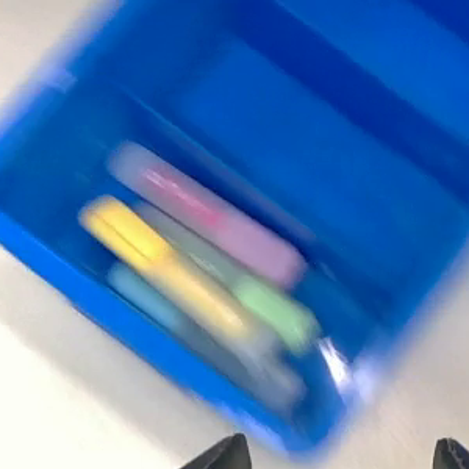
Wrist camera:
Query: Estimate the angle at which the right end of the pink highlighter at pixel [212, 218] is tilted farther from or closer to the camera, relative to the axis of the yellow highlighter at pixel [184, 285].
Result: 5° closer to the camera
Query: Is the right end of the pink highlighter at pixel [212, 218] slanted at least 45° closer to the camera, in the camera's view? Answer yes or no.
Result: no
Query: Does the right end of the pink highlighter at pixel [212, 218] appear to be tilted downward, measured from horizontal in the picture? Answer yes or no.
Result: yes
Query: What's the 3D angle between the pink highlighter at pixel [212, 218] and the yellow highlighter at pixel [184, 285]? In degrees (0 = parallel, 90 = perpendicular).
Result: 8°
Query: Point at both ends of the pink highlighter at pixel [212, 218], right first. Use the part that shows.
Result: [300, 277] and [114, 152]
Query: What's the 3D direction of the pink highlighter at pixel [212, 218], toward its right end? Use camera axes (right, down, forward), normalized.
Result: [0.78, 0.51, -0.37]
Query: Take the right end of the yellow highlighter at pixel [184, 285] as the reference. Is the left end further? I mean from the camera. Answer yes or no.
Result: yes
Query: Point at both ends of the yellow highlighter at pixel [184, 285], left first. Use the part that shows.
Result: [87, 203] and [271, 358]
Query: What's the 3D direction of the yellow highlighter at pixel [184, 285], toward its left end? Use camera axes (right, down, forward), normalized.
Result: [-0.74, -0.61, 0.30]
